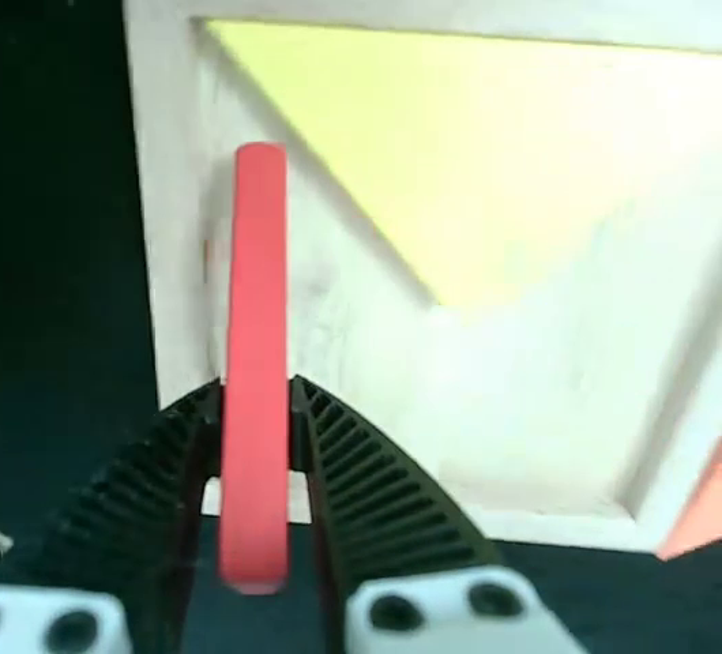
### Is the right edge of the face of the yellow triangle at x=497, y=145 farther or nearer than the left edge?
farther

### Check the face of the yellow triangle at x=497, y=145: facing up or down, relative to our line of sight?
down

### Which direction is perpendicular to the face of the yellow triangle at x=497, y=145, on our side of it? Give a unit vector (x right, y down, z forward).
(0.08, 0.54, -0.84)

